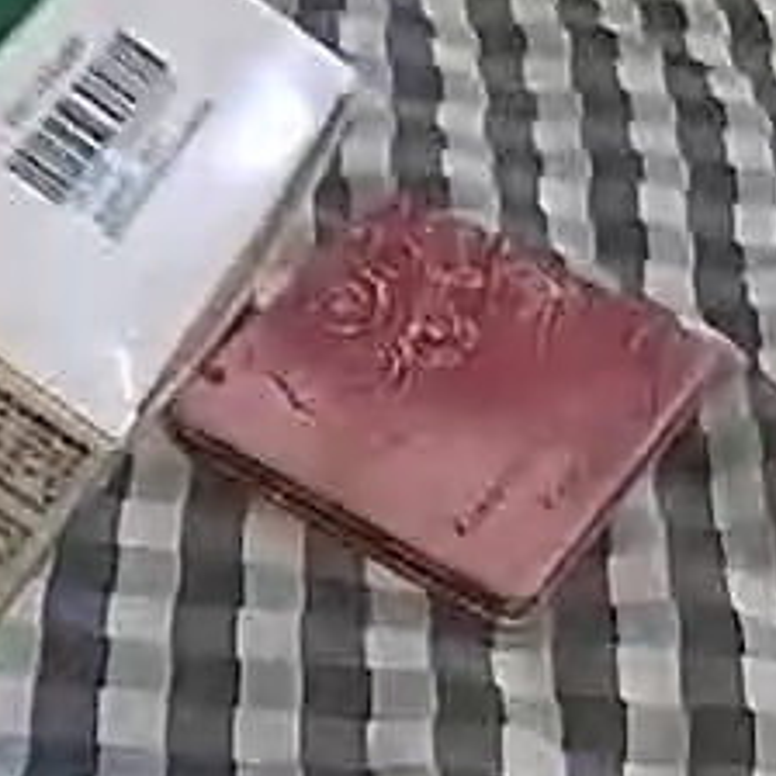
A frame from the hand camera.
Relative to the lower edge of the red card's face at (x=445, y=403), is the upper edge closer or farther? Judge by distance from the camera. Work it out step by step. Normal (right, down, forward): [0.09, -0.71, -0.70]
Result: Farther
